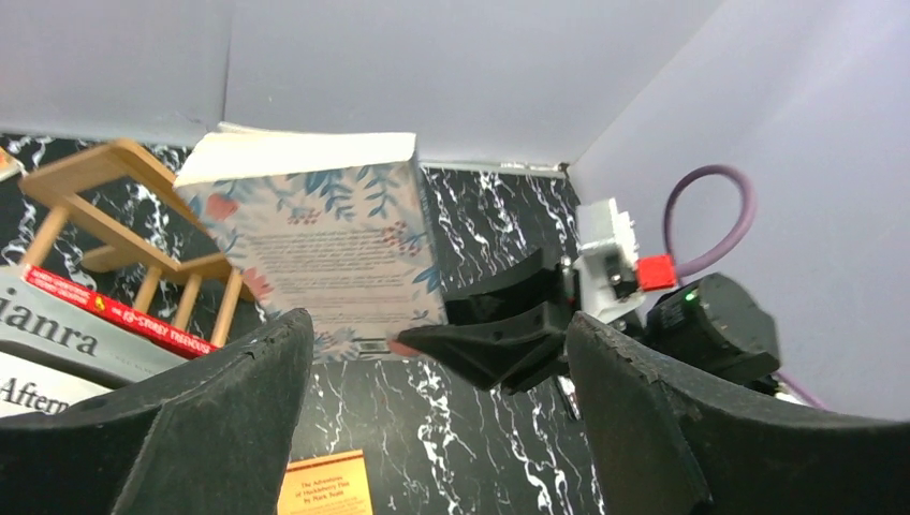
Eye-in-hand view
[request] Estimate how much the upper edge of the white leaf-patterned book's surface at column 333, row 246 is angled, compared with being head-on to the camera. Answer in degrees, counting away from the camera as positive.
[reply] -49
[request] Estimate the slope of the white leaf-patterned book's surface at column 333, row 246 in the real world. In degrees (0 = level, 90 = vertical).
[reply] 85 degrees
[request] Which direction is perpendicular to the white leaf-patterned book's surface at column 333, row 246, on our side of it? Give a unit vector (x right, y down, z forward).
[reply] x=-0.01, y=0.75, z=-0.66
